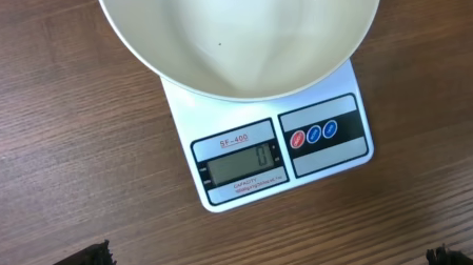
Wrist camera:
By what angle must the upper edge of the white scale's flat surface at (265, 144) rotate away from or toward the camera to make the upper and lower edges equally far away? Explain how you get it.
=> Normal (right, down, forward): x=0.04, y=0.06, z=-1.00
Result: turn it away from the camera by 6°
